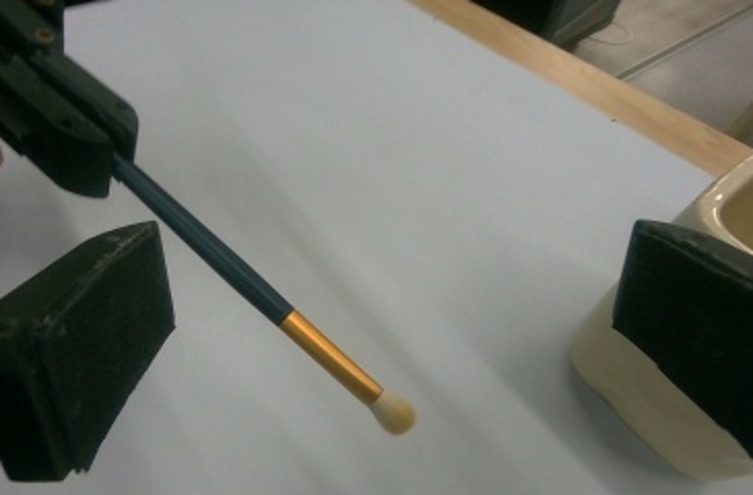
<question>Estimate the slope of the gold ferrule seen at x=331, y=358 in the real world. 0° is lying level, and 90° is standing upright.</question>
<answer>23 degrees</answer>
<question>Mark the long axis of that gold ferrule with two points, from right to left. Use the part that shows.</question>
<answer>x=377, y=399 and x=287, y=317</answer>
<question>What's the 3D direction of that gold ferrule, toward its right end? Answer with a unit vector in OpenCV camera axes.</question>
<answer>(0.73, 0.68, 0.04)</answer>
